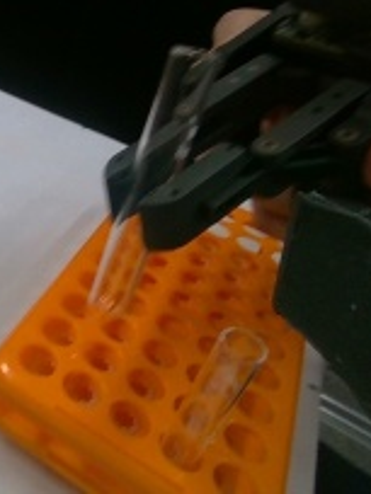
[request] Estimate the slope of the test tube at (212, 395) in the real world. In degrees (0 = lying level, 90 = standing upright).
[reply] 78 degrees.
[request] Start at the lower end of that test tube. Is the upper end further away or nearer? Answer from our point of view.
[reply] Nearer.
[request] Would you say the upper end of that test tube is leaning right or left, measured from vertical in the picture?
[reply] Right.
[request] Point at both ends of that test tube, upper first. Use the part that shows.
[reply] (251, 330) and (172, 462)
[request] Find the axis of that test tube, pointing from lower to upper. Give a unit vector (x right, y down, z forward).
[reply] x=0.25, y=-0.69, z=-0.67
